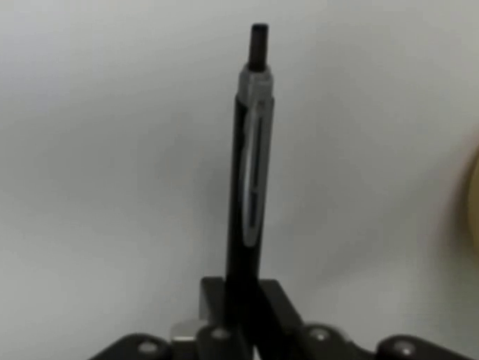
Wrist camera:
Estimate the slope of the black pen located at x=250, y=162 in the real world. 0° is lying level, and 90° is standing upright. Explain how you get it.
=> Ends: upper x=258, y=24; lower x=242, y=287
Axis, lower to upper (right, down, forward): x=0.04, y=-0.97, z=-0.26
Up: x=0.13, y=0.22, z=-0.97
Result: 2 deg.
